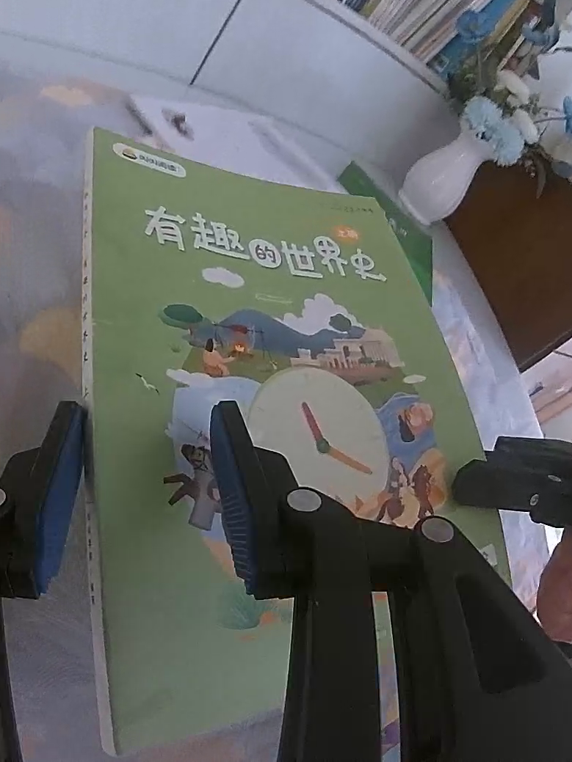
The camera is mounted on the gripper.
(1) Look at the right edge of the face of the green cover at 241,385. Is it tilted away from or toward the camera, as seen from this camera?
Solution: Away.
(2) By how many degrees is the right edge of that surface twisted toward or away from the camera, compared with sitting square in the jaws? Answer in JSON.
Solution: {"direction": "away", "degrees": 19}
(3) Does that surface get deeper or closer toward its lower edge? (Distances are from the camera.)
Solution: Closer.
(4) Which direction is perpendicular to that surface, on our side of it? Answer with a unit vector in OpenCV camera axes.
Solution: (0.57, -0.42, -0.71)
